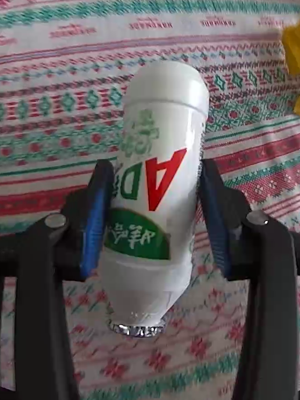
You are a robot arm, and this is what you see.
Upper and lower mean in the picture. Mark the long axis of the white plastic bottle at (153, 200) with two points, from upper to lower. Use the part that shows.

(169, 61) and (134, 336)

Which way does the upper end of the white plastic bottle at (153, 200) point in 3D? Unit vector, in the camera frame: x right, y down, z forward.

x=0.12, y=-0.99, z=0.01

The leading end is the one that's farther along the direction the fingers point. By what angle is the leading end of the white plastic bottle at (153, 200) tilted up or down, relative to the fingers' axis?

Up by 53 deg.

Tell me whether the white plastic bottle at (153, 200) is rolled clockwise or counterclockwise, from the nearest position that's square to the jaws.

Clockwise.

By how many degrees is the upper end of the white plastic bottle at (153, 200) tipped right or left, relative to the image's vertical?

Right by 7 deg.

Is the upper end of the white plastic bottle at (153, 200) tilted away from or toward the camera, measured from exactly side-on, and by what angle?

0 deg.

